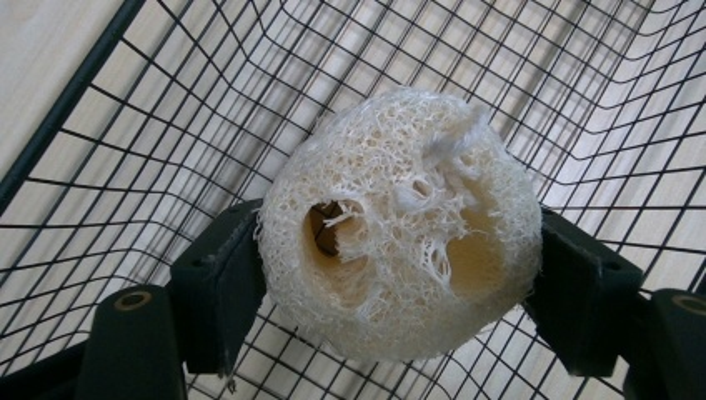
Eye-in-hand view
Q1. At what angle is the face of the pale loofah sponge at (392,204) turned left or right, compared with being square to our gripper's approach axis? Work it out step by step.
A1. Normal (right, down, forward): [-0.08, 0.15, -0.99]
Fingers: [0.00, -0.30, 0.95]
Result: 5° left

